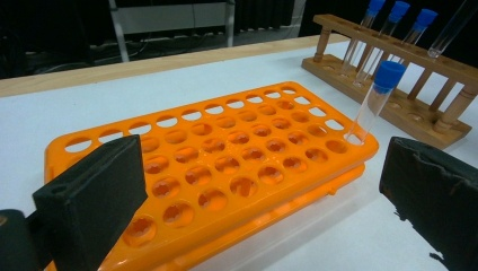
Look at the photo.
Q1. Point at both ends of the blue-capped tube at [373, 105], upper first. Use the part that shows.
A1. [394, 62] and [353, 143]

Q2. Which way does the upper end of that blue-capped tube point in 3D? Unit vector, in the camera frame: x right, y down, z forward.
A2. x=0.04, y=-0.72, z=-0.69

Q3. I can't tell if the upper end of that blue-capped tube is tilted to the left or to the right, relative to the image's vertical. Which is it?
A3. Right.

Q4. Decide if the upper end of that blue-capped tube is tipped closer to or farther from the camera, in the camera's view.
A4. Closer.

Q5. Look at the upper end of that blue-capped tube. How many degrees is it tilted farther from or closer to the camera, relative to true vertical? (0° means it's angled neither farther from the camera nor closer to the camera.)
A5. Closer by 4°.

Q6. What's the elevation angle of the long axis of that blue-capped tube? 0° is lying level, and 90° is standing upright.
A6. 86°.

